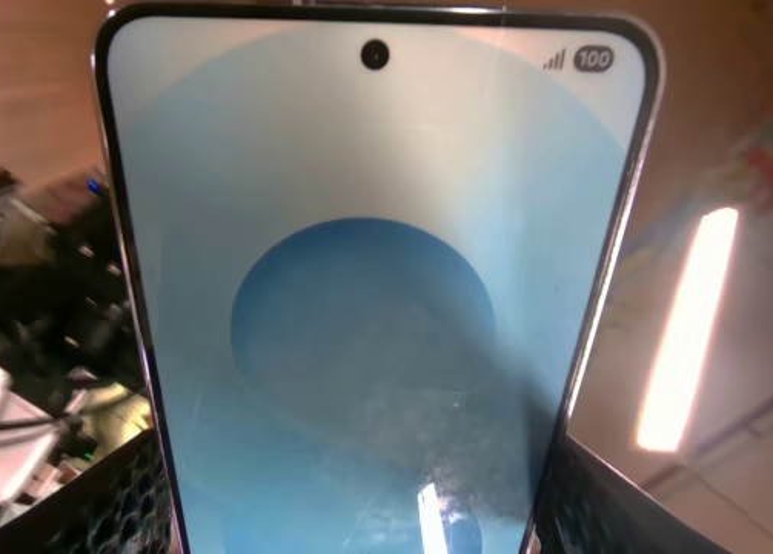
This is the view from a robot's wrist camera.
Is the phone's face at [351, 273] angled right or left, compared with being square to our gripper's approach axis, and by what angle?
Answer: Left by 2°.
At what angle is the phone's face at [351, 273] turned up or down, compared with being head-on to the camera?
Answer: Down by 23°.
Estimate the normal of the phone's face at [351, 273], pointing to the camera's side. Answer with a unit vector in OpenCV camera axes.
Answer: (0.02, 0.39, -0.92)
